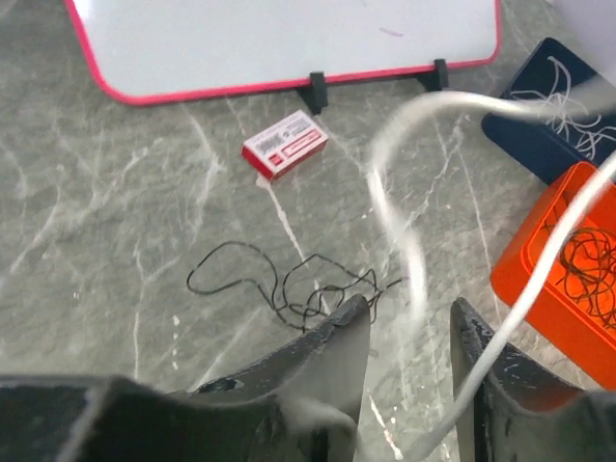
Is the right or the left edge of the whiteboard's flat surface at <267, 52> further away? the right edge
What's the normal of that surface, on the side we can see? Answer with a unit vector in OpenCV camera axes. x=0.37, y=0.20, z=-0.91
